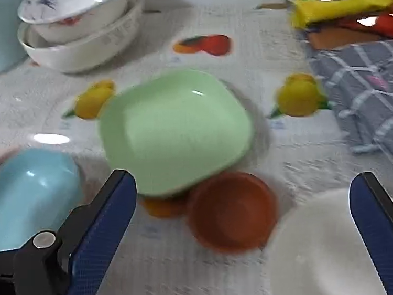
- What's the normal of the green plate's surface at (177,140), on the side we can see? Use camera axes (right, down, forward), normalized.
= [-0.12, -0.60, -0.79]
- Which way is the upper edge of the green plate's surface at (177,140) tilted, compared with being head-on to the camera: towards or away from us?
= away
